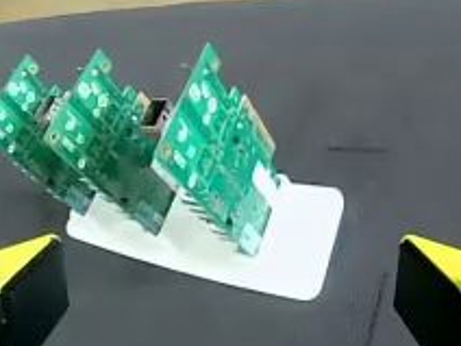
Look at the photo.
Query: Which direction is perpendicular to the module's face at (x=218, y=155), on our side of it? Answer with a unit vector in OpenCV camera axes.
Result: [0.86, 0.09, -0.50]
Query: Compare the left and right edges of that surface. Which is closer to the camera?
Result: Left
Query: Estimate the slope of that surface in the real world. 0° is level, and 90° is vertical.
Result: 90°
